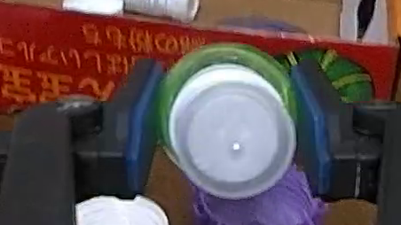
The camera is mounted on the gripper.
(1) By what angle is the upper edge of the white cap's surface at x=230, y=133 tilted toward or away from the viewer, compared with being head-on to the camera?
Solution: 3 degrees toward.
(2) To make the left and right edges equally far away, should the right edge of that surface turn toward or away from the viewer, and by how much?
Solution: 0 degrees.
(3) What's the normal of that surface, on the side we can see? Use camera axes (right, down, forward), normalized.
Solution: x=-0.04, y=0.02, z=-1.00
